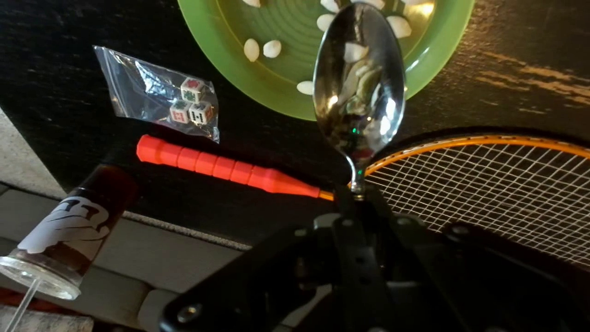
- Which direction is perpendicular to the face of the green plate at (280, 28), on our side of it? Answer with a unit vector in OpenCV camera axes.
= (-0.25, 0.73, -0.63)
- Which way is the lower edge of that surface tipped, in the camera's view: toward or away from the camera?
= Away from the camera
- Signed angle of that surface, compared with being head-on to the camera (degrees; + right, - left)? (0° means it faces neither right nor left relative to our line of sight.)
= -18
